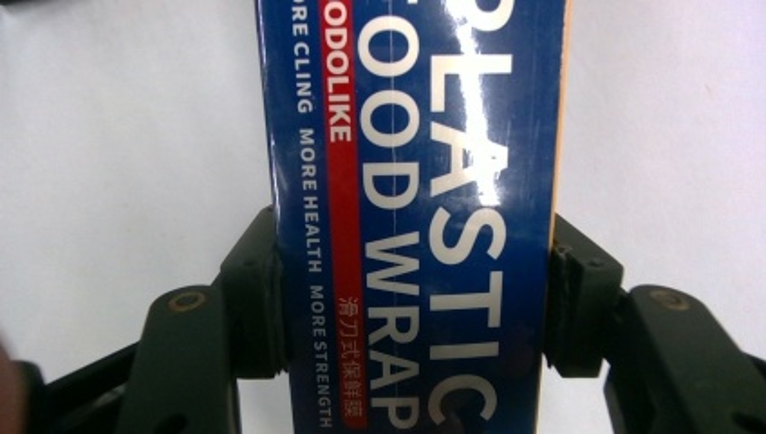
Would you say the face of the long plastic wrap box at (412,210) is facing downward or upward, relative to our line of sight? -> Down
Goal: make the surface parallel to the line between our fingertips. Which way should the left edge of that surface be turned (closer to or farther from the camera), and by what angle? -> Turn it farther from the camera by 2 degrees
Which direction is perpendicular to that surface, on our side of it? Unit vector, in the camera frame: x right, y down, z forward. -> x=0.04, y=0.21, z=-0.98
